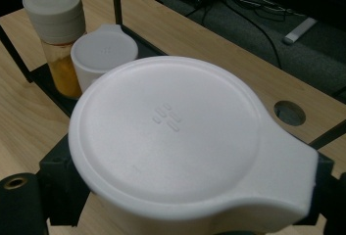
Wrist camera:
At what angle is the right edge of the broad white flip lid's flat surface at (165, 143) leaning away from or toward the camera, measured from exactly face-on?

3 degrees away from the camera

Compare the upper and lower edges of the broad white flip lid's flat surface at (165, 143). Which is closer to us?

the lower edge

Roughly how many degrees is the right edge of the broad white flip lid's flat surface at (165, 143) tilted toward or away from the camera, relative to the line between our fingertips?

1 degree toward the camera

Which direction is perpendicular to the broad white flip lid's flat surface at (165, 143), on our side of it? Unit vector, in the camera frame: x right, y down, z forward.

x=0.07, y=-0.57, z=-0.82

